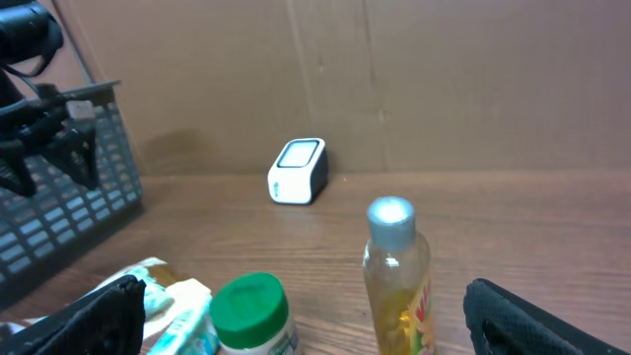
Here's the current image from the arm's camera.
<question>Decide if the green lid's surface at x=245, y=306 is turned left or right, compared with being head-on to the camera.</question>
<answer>Left.</answer>
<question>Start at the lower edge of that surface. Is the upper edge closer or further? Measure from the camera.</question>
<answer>Further.</answer>
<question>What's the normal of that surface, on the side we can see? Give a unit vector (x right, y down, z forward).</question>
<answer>x=-0.20, y=-0.88, z=-0.44</answer>
